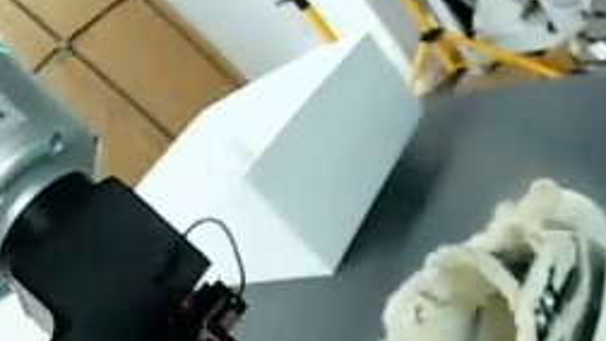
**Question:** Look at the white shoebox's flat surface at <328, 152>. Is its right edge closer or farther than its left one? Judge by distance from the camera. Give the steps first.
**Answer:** Normal (right, down, forward): (0.68, -0.19, -0.71)
Result: Farther

